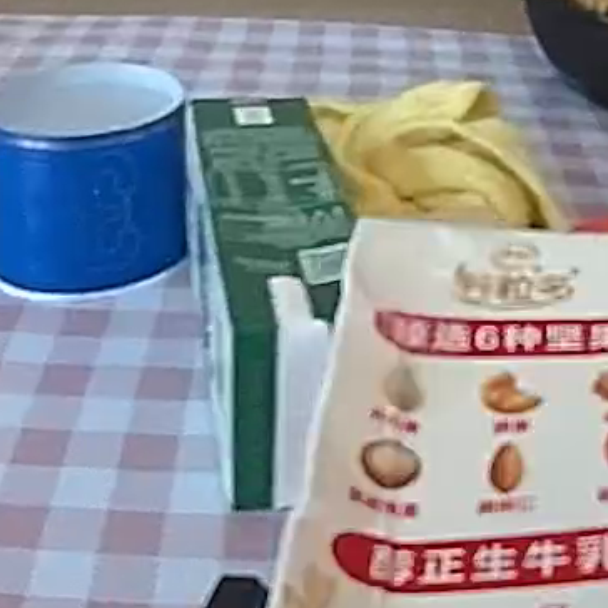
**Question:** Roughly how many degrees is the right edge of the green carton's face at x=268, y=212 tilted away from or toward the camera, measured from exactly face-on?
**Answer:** 2 deg away

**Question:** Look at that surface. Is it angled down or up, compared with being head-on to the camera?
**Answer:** up

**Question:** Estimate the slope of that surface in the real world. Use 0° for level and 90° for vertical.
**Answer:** 1 deg

